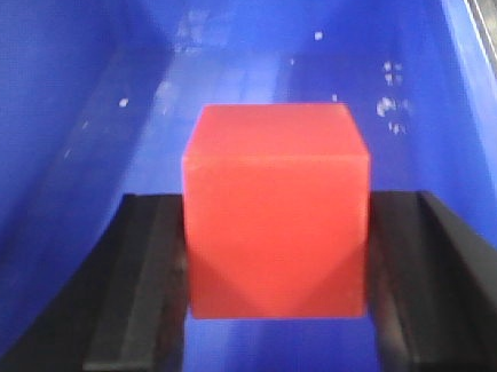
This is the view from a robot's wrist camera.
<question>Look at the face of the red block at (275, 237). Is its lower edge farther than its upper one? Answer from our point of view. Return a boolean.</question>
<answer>true</answer>
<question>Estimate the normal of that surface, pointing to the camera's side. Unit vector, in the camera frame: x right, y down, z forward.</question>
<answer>x=-0.02, y=0.49, z=-0.87</answer>
